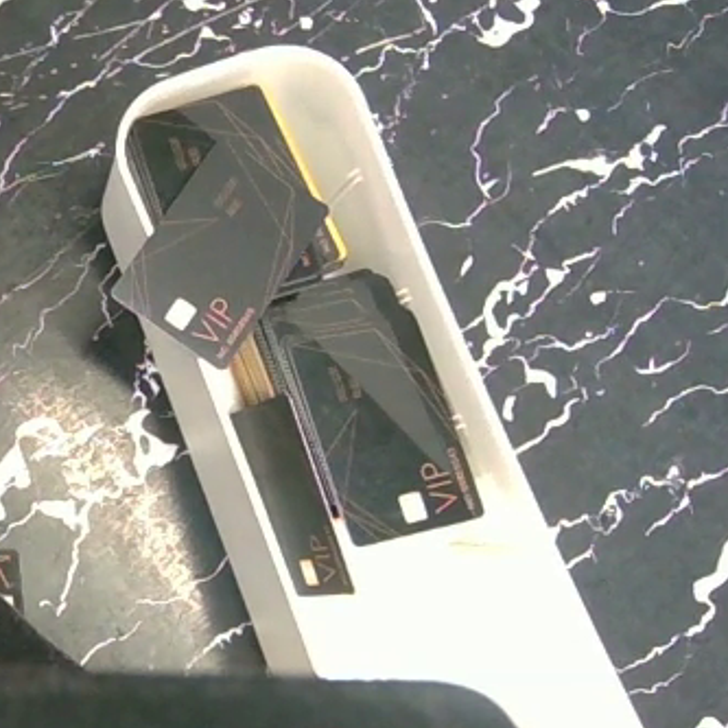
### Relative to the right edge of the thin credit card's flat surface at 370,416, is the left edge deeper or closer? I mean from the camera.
closer

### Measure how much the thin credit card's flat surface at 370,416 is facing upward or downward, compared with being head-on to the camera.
up by 9 degrees

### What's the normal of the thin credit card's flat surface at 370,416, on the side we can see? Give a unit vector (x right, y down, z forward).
x=0.34, y=-0.19, z=-0.92

